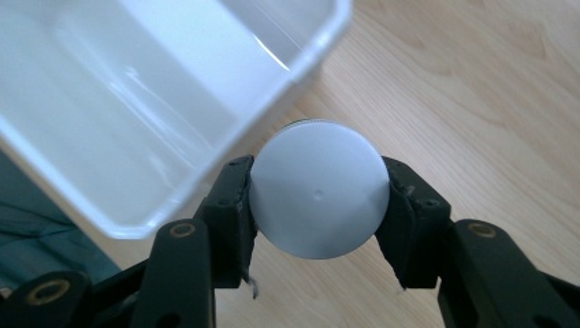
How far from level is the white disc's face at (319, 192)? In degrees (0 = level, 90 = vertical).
3 deg.
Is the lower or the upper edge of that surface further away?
The lower edge.
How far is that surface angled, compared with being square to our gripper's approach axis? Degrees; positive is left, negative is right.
2
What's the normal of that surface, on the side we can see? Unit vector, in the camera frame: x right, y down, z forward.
(-0.03, 0.10, -0.99)
